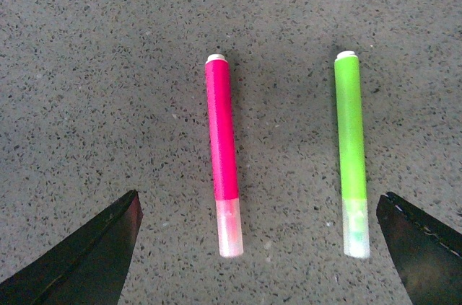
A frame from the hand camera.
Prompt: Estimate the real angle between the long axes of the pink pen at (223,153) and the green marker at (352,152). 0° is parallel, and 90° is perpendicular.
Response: 4 deg.

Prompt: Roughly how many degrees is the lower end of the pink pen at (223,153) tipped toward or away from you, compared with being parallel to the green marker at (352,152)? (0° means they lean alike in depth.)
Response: 3 deg toward me.

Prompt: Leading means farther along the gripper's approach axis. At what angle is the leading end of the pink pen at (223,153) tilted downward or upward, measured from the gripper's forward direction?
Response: 51 deg upward.

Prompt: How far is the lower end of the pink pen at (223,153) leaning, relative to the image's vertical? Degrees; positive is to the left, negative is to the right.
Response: -4

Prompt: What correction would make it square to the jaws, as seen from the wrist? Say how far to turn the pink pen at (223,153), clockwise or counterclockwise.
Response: Turn it 7 deg clockwise.

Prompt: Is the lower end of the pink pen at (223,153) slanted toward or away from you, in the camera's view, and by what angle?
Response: 6 deg toward me.

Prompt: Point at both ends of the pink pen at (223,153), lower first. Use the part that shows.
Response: (231,257) and (216,54)

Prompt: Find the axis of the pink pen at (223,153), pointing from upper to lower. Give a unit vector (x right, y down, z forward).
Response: [0.08, 0.99, -0.09]

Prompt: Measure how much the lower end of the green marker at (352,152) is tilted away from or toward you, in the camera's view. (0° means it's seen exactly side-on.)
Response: 3 deg toward me.

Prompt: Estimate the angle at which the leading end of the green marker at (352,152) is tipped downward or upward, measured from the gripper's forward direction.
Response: 54 deg upward.

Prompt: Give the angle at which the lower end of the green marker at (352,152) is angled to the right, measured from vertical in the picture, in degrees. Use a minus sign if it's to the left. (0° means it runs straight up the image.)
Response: 3

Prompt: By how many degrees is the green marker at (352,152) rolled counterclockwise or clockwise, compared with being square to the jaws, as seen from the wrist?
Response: 2 deg counterclockwise.

